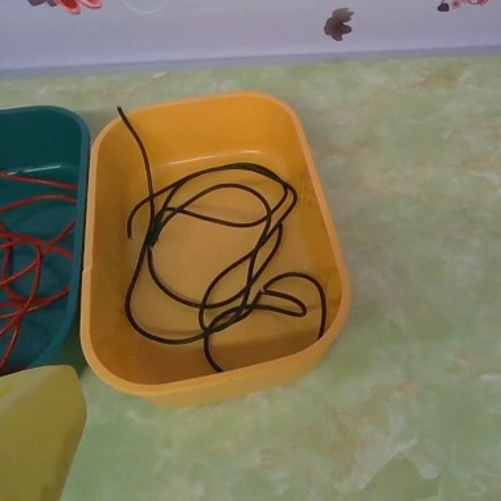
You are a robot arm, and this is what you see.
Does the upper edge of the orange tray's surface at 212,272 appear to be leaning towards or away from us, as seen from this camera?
Away from us.
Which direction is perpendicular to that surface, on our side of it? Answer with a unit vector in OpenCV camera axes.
x=-0.10, y=-0.54, z=-0.84
